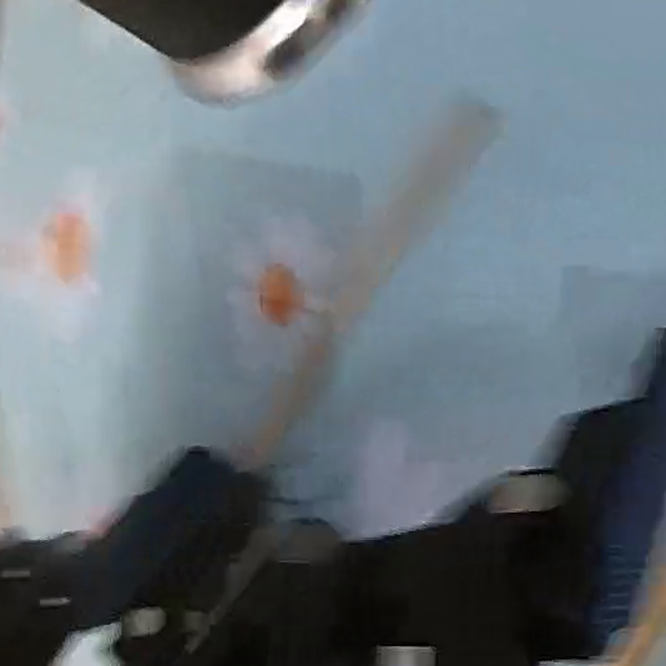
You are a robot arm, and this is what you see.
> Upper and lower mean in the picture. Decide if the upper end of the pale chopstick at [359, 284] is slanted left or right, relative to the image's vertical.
Right.
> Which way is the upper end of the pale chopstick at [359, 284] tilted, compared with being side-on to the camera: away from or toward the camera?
Toward the camera.
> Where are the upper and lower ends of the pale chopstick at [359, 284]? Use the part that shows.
[483, 102] and [254, 474]
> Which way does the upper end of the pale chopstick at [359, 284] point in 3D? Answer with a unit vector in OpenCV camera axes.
x=0.51, y=-0.78, z=-0.37
